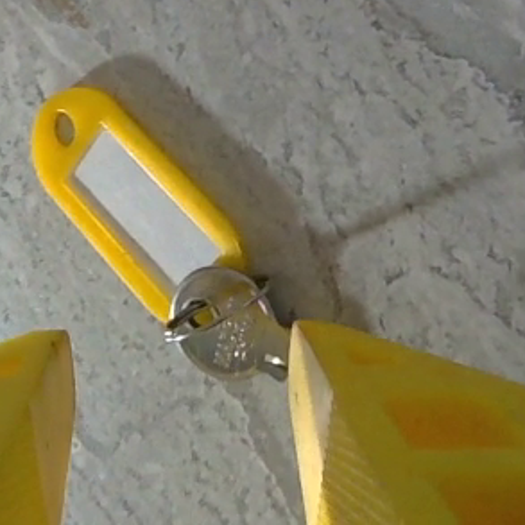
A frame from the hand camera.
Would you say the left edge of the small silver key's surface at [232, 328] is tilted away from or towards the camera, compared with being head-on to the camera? Away from the camera.
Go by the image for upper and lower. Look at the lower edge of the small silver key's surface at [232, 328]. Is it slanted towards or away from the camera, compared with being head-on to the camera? Away from the camera.
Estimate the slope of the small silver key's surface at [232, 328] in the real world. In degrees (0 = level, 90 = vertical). 8°.
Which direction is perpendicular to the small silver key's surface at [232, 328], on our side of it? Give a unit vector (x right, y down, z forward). (-0.35, 0.36, -0.87)
